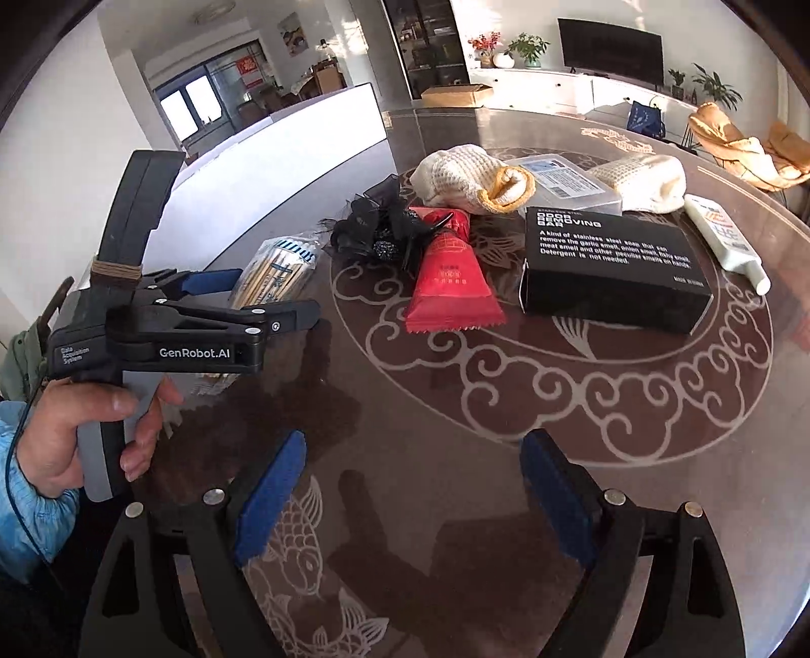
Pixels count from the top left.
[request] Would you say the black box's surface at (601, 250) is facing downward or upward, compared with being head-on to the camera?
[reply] Upward
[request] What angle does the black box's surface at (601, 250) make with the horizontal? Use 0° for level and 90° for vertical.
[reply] 1 degree
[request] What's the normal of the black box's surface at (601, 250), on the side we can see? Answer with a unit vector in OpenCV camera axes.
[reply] [-0.25, -0.59, -0.77]
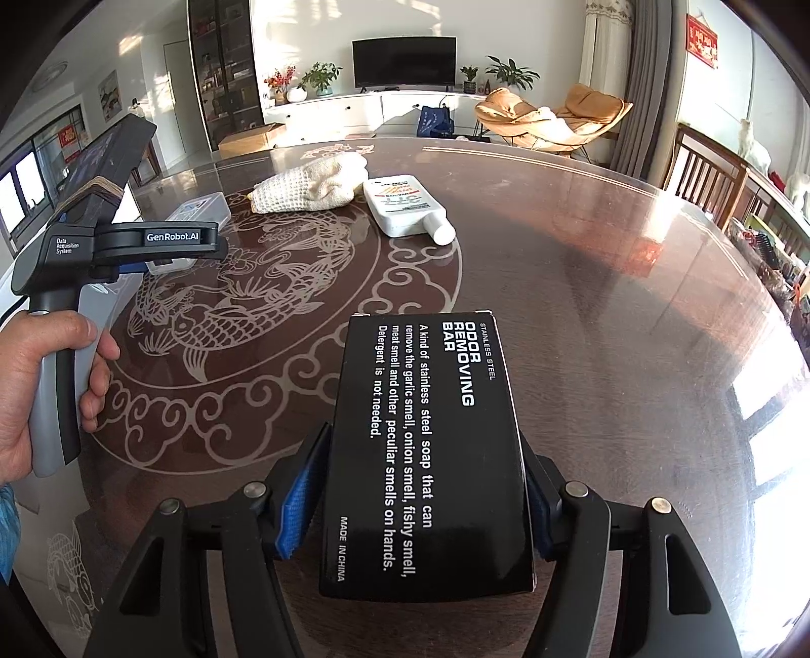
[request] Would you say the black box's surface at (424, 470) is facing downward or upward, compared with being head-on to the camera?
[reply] Upward
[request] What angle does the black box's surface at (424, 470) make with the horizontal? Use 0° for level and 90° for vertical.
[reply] 2 degrees
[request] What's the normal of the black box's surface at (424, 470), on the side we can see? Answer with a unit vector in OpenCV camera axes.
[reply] [-0.06, -0.68, -0.73]
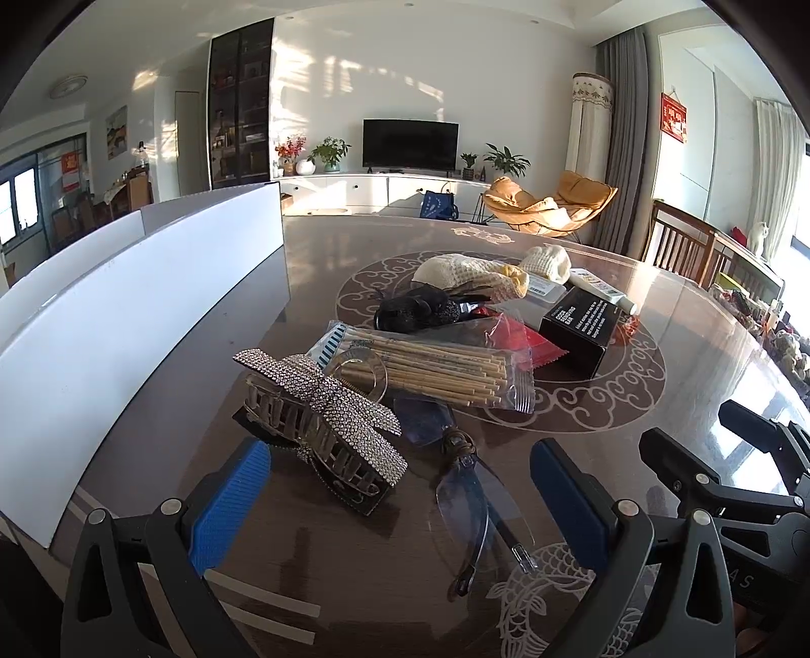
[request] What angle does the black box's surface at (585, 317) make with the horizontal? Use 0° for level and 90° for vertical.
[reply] 2 degrees
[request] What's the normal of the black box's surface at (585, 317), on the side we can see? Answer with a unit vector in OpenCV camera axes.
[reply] [0.06, -0.82, -0.56]
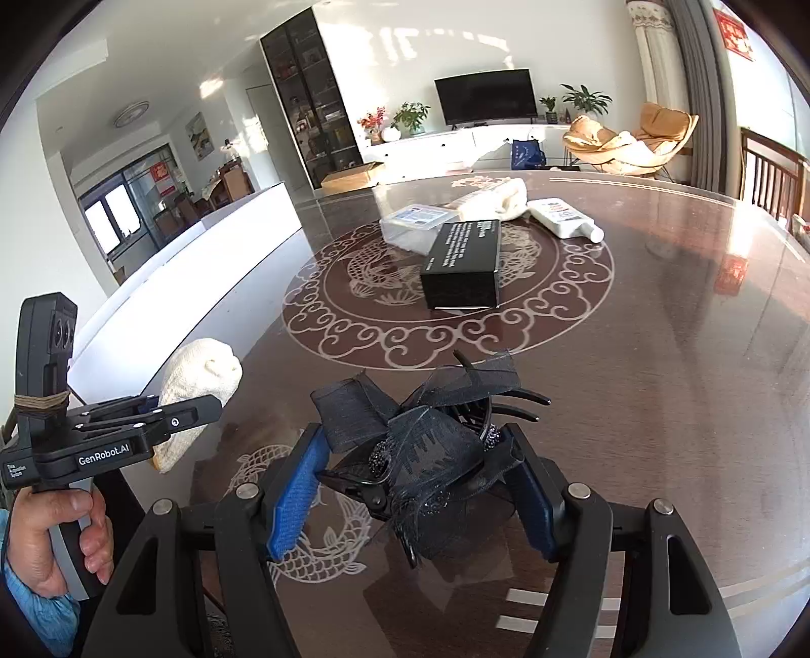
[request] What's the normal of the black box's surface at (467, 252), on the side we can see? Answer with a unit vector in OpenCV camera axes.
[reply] [-0.25, -0.75, -0.61]
